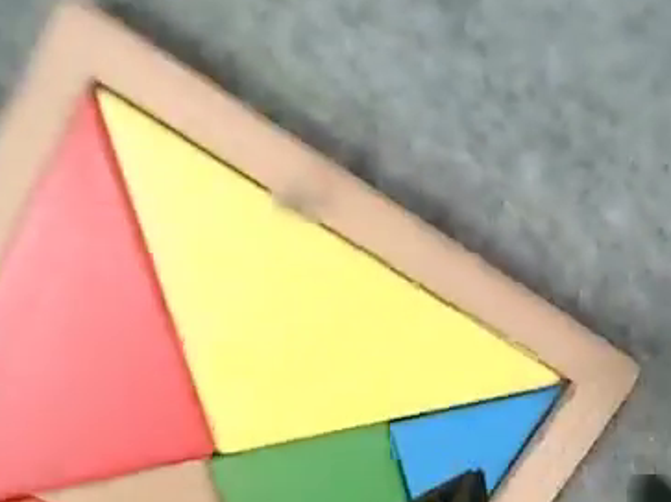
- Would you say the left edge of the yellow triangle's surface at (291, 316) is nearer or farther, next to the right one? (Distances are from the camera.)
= Farther.
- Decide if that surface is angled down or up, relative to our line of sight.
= Down.
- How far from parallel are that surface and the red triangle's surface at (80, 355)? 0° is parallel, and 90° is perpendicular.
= 2 degrees.
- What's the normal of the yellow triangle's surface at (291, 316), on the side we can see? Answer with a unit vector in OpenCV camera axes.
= x=-0.12, y=0.14, z=-0.98
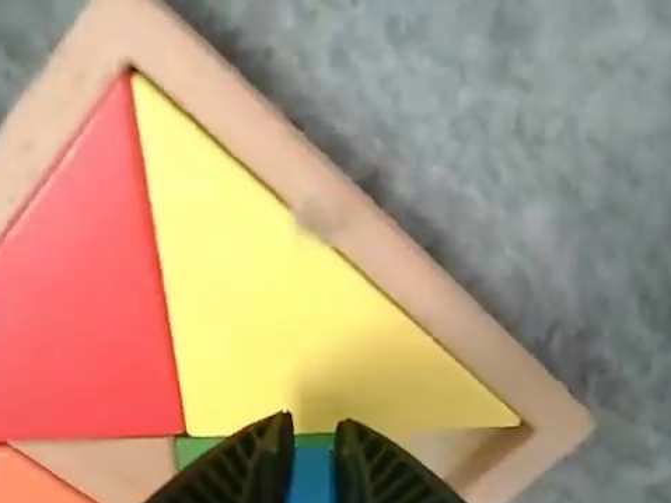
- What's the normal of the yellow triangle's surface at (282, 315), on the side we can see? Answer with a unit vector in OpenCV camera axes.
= x=0.02, y=0.28, z=-0.96
